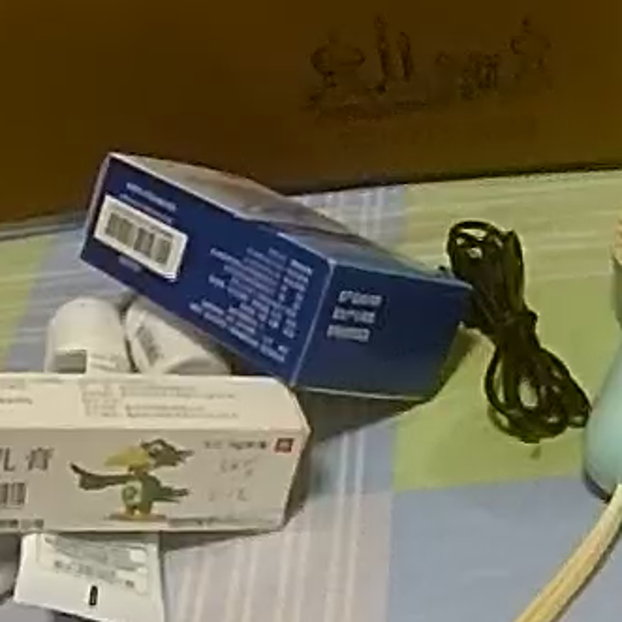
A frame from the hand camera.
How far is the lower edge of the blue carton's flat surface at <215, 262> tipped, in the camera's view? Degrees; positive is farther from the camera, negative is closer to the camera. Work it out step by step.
Normal (right, down, forward): [-0.70, -0.08, -0.71]
Result: -9

